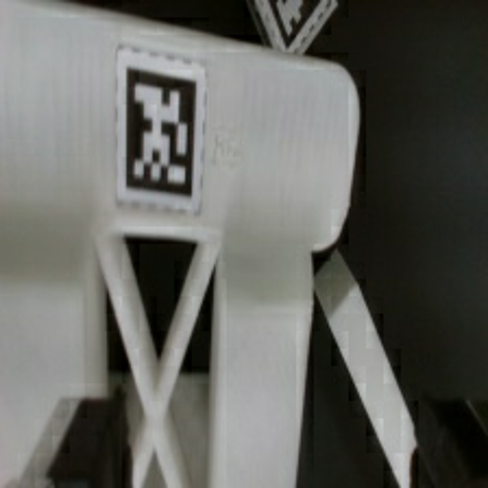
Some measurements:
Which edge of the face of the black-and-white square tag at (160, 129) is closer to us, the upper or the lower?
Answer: Upper
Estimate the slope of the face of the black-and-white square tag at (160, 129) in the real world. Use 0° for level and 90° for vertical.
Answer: 11 deg
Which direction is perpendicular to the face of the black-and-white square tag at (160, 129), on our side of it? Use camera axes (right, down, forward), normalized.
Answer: x=0.02, y=0.49, z=-0.87
